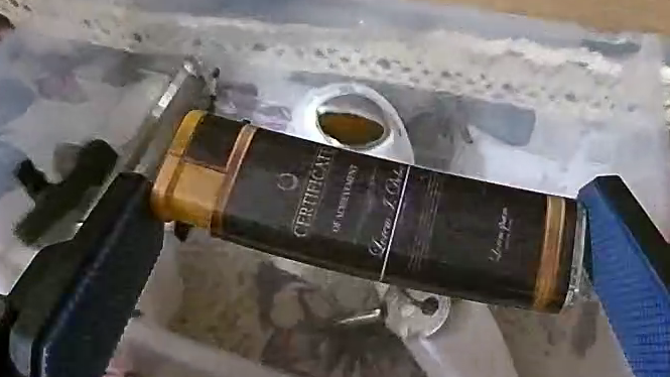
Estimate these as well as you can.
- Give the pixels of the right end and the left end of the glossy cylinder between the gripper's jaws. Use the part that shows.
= (x=585, y=264) and (x=158, y=155)
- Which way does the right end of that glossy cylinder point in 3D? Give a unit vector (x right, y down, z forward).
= (0.96, 0.26, -0.11)
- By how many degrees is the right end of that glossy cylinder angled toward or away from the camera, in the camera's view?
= Toward by 3 deg
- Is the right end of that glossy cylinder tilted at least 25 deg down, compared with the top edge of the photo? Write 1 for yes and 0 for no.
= 0
